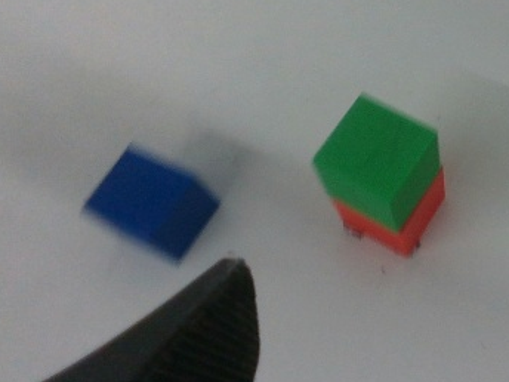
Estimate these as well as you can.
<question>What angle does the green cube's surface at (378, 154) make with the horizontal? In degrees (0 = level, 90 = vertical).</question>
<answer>1°</answer>
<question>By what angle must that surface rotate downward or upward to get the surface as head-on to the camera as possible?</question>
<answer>turn it down by 24°</answer>
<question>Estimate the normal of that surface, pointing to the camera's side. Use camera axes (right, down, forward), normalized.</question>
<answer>[-0.26, -0.35, -0.90]</answer>
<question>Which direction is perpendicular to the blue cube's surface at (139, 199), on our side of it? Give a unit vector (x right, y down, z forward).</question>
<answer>[-0.27, -0.37, -0.89]</answer>
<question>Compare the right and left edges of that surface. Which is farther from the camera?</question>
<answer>left</answer>
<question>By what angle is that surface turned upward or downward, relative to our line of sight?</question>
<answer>up by 24°</answer>
